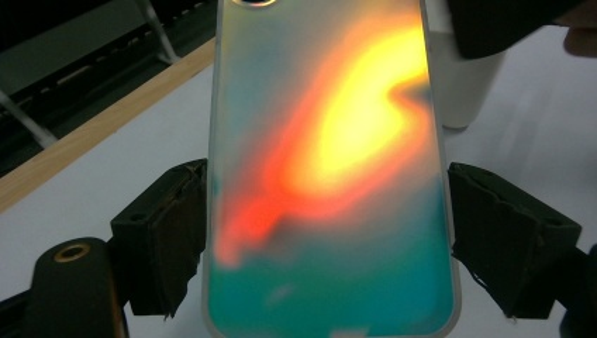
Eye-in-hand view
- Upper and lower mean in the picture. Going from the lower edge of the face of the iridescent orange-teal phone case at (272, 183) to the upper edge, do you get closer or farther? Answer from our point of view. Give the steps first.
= Normal (right, down, forward): [0.03, -0.19, -0.98]
Result: Farther
